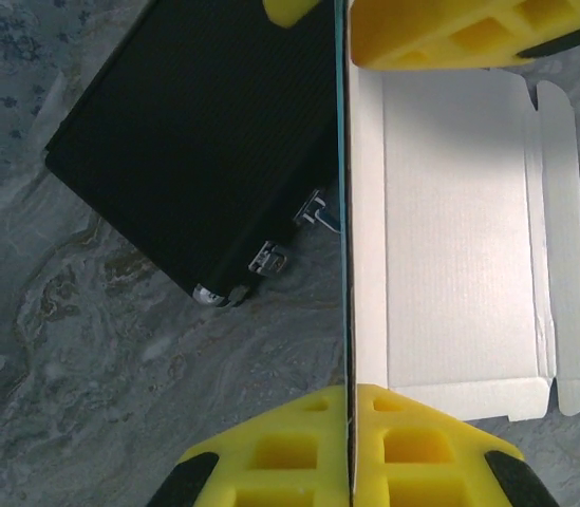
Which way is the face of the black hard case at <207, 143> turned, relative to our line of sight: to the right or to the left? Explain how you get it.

Normal (right, down, forward): [-0.34, -0.14, -0.93]
Result: Left

